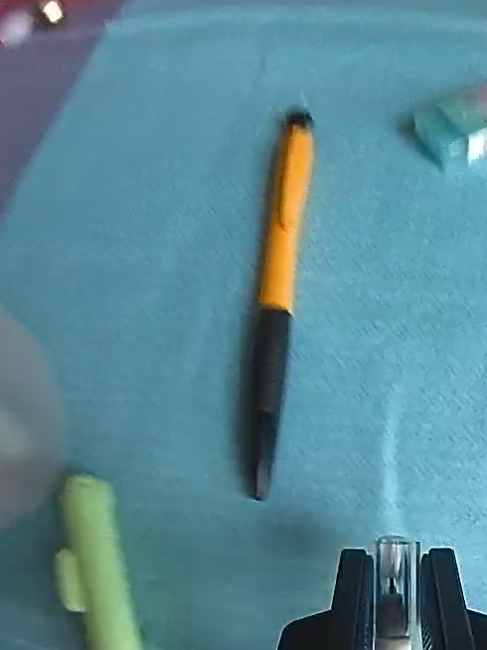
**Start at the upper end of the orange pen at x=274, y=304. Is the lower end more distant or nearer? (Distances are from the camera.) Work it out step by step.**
Ends: lower x=257, y=499; upper x=300, y=111
Axis, upper to lower (right, down, forward): [-0.11, 0.90, -0.41]
Result: Nearer

